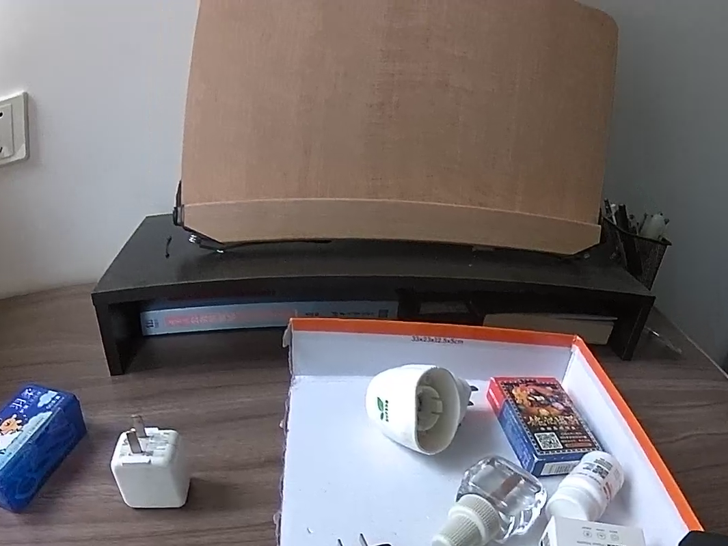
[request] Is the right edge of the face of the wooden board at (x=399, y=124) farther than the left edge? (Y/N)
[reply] Y
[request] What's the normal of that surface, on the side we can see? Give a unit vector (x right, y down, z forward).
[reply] x=0.15, y=0.15, z=-0.98
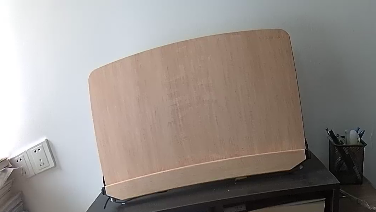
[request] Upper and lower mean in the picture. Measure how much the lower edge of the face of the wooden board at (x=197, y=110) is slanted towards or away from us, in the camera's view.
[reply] 6° towards
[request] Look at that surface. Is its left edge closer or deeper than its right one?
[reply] deeper
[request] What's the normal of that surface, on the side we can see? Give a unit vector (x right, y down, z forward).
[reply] x=-0.18, y=-0.12, z=-0.98
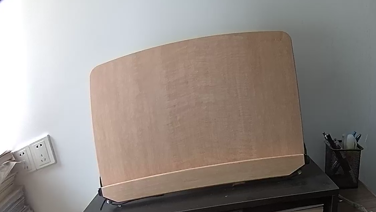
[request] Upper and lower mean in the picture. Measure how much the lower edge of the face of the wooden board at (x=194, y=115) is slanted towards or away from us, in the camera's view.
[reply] 6° towards
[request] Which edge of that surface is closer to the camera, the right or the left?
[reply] right
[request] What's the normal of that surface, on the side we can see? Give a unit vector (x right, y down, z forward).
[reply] x=-0.17, y=-0.14, z=-0.98
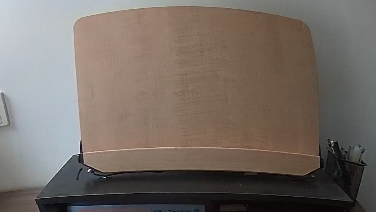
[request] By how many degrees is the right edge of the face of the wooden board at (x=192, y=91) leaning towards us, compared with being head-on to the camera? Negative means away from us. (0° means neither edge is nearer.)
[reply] -3
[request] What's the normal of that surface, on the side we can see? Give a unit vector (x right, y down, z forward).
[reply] x=0.03, y=-0.10, z=-0.99
